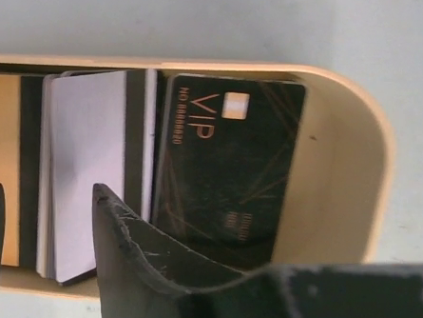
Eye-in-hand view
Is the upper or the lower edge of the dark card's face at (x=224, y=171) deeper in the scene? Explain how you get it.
Normal (right, down, forward): (0.19, 0.28, -0.94)
Result: The lower edge
